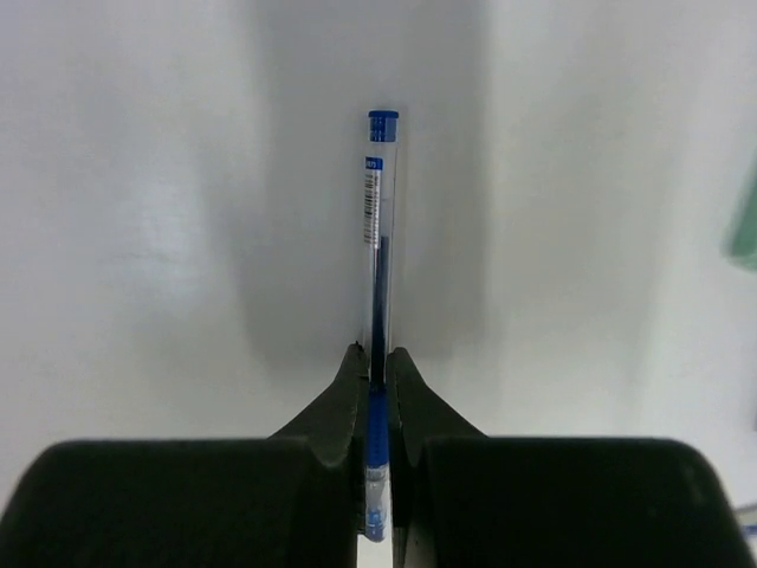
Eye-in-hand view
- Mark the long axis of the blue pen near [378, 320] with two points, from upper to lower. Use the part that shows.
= [378, 110] and [378, 541]
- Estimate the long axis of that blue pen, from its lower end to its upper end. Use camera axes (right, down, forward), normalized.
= (0.00, -0.97, -0.23)
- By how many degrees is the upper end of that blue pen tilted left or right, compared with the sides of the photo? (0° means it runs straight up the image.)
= 0°.
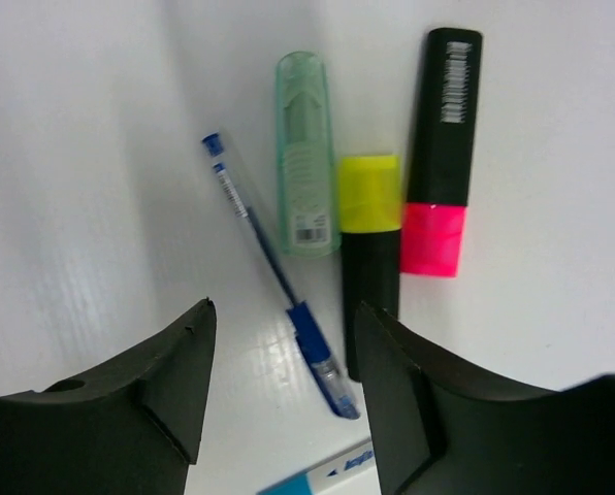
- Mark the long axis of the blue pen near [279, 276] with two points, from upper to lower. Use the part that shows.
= [207, 136] and [353, 420]
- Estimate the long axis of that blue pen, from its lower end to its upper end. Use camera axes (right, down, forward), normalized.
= (-0.44, -0.88, -0.17)
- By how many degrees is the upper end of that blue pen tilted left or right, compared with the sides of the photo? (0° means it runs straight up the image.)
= Left by 27°.
